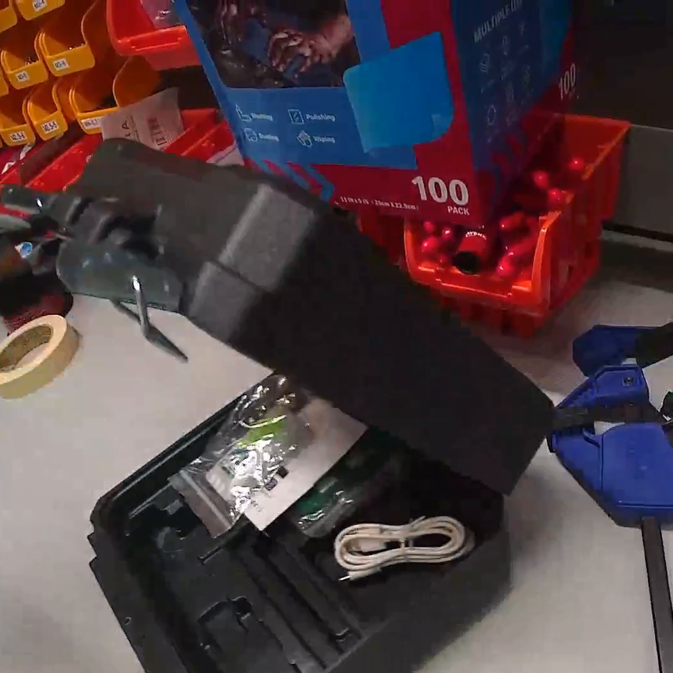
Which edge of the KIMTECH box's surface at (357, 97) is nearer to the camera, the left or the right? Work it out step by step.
Normal (right, down, forward): (-0.49, 0.68, -0.54)
Result: Right.

